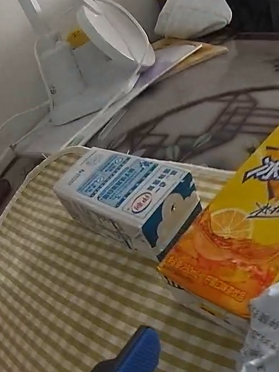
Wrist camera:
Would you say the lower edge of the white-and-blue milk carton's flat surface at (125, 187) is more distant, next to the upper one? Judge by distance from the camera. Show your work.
Normal (right, down, forward): x=-0.37, y=-0.72, z=-0.59
Result: no
